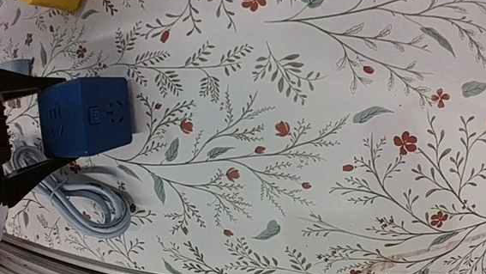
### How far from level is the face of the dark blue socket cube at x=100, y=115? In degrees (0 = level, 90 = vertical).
87 degrees.

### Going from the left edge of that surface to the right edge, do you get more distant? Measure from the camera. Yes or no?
Yes.

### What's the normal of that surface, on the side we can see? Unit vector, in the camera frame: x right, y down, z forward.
(0.95, -0.02, -0.32)

